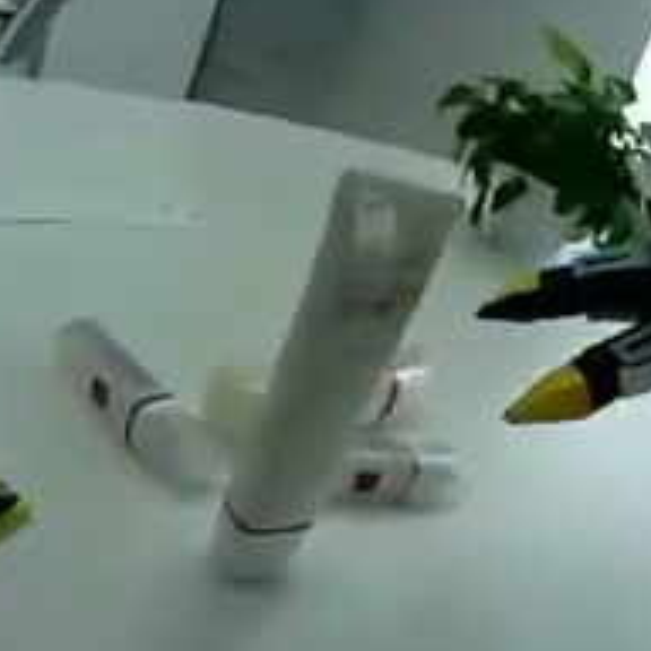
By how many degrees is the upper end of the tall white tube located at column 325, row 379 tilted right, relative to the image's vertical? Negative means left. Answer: 23
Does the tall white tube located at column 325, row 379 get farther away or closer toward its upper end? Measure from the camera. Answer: Closer
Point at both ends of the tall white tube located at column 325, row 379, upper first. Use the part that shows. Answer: column 411, row 176 and column 236, row 581
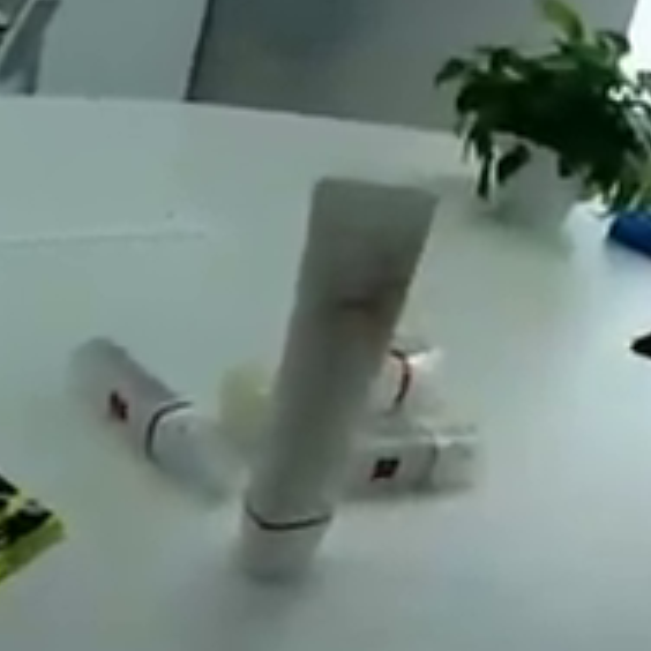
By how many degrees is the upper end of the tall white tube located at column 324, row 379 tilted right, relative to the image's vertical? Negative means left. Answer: 16
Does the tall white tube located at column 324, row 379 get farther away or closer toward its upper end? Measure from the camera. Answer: Closer
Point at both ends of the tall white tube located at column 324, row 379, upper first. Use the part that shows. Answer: column 381, row 178 and column 264, row 578
